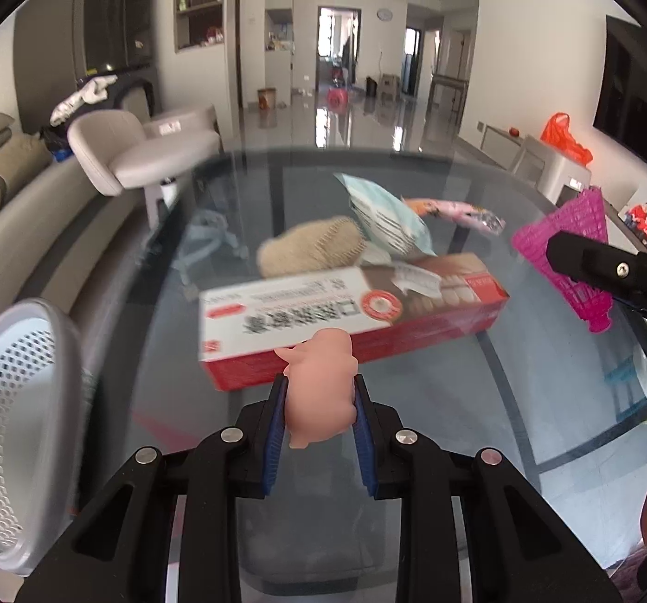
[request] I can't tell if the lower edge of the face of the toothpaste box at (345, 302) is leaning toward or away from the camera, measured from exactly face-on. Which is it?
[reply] Toward the camera
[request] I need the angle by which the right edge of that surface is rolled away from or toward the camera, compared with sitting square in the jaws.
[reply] Away from the camera by 2°
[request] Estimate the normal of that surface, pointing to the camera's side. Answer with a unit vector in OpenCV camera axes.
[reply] (0.06, -0.65, -0.76)
